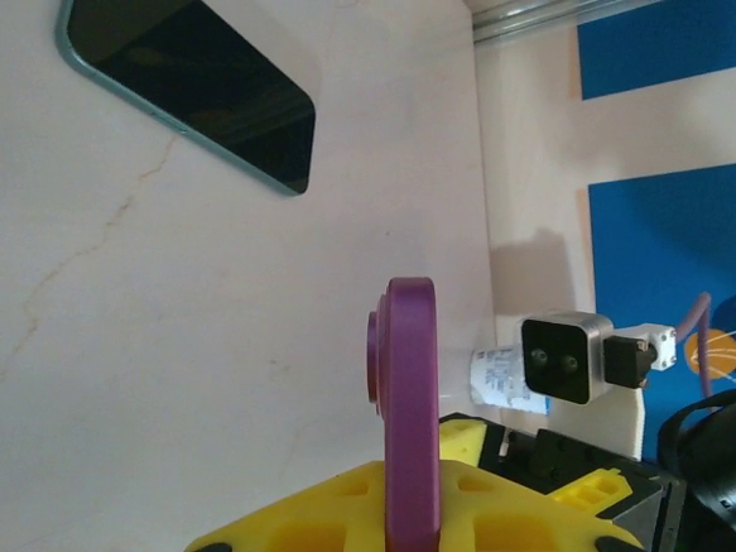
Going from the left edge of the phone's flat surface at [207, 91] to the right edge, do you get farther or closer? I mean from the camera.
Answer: Farther
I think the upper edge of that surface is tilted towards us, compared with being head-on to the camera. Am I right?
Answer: No
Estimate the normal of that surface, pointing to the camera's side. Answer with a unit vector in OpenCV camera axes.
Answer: [0.84, -0.09, -0.54]
